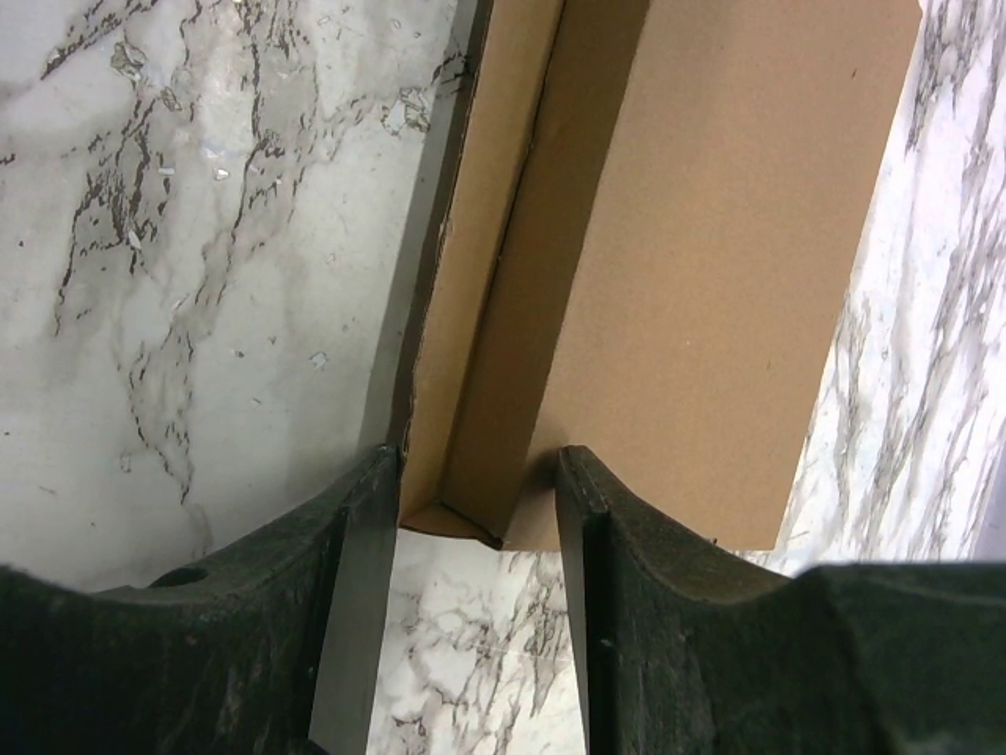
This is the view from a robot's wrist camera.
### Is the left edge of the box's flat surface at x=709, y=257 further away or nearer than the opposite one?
nearer

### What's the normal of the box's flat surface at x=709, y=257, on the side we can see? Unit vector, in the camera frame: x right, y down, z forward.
[0.58, 0.19, -0.79]

